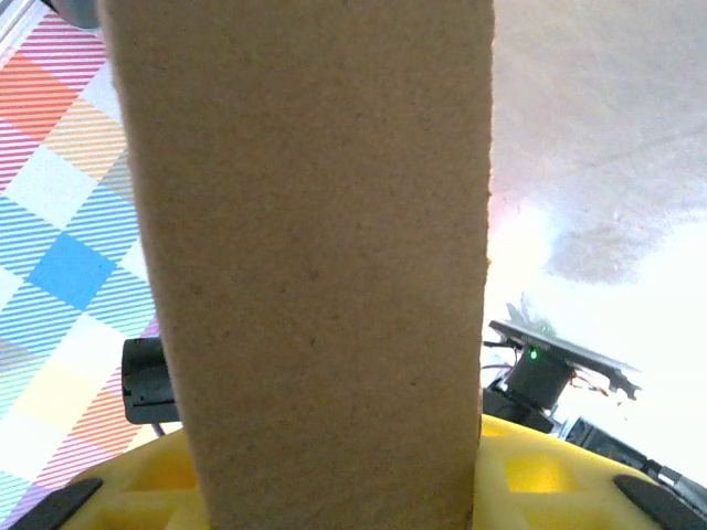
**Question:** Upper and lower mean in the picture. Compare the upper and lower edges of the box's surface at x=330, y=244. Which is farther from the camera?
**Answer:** the lower edge

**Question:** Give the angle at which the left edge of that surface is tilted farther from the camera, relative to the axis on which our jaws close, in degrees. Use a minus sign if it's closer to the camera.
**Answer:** -12

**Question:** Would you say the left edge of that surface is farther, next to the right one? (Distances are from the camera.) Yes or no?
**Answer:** no

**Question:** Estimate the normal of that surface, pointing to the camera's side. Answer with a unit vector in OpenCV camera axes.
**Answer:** [0.21, 0.24, -0.95]

